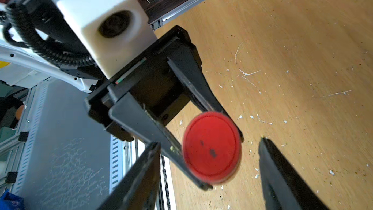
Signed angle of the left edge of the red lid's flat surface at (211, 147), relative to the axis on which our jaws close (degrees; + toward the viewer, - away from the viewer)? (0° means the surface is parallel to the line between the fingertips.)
-12
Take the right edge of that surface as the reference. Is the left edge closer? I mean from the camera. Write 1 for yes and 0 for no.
0
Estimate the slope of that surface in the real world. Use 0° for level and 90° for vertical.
13 degrees
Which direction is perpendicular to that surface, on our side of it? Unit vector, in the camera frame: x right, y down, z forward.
x=-0.29, y=-0.14, z=-0.95
